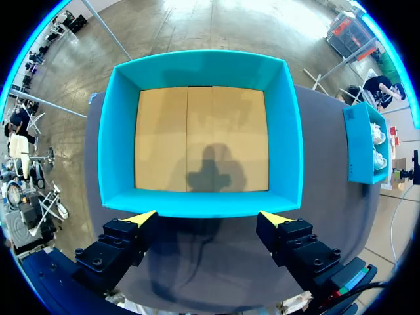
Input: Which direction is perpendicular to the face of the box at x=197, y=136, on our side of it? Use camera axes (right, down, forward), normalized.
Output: (0.02, -0.02, -1.00)
